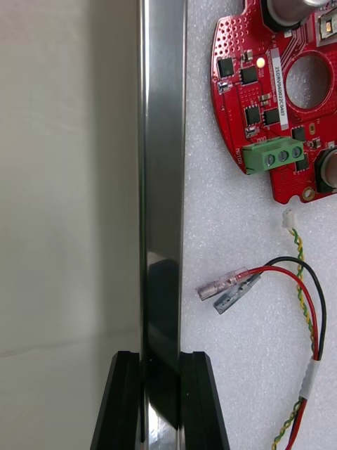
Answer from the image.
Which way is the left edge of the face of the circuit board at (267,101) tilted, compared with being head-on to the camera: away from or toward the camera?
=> Toward the camera.
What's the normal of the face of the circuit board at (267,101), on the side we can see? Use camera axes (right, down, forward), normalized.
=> (0.21, 0.24, -0.95)
